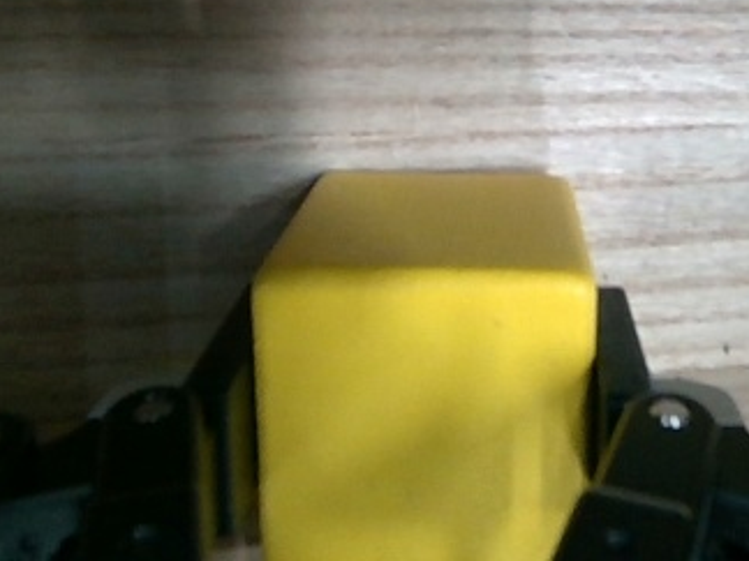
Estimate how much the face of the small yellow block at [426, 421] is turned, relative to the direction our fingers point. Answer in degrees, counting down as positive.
-3
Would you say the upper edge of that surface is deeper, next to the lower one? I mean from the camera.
No.
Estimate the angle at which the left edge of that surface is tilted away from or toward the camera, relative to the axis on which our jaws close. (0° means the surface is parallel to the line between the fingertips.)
1° toward.
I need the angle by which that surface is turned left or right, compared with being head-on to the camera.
3° left.
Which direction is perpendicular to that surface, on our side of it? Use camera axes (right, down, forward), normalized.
[-0.10, 0.35, -0.93]
